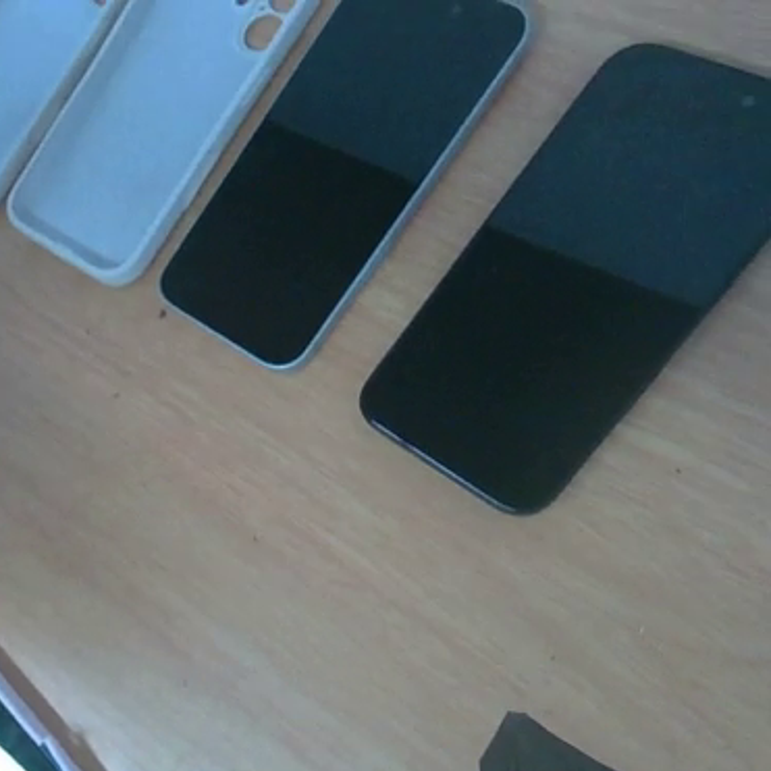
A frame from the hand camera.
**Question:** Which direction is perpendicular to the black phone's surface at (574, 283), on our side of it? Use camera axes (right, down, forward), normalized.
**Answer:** (-0.15, -0.26, -0.95)

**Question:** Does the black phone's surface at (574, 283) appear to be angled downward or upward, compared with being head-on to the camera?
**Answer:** up

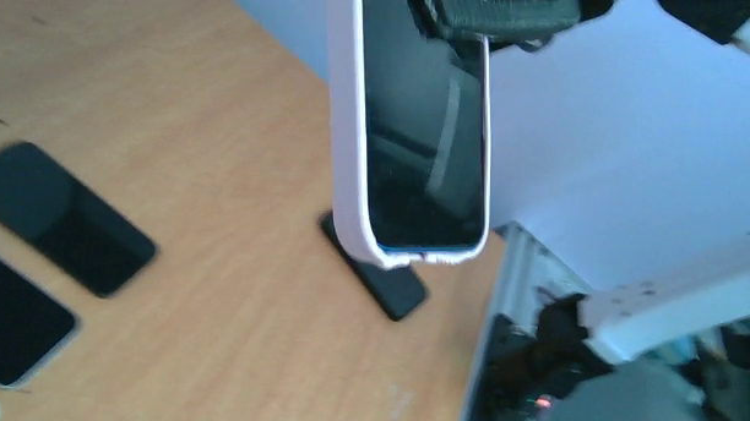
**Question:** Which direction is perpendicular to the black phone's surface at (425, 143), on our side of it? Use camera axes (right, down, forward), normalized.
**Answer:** (0.72, -0.08, -0.69)

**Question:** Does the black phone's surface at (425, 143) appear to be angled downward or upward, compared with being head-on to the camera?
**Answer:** up

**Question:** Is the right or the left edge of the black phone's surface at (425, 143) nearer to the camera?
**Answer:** left

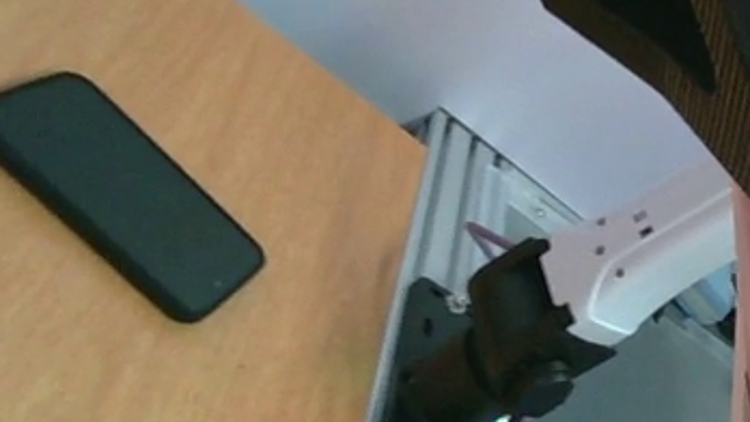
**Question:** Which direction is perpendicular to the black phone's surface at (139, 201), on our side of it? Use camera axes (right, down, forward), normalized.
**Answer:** (0.61, -0.52, -0.60)

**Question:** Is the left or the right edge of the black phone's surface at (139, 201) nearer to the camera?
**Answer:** left

